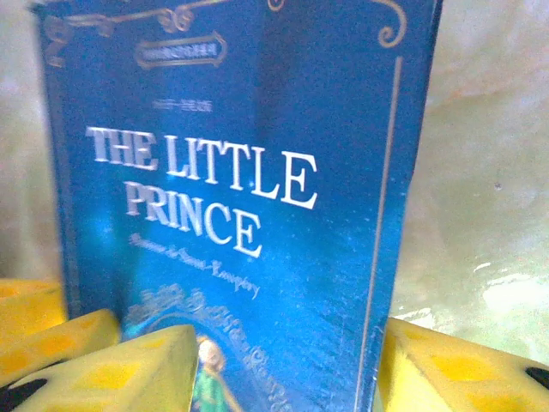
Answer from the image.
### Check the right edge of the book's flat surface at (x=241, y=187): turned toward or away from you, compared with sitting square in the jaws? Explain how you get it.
Normal (right, down, forward): x=-0.50, y=0.16, z=-0.85
Line between the fingertips: x=1.00, y=-0.03, z=-0.02
Result: Toward me

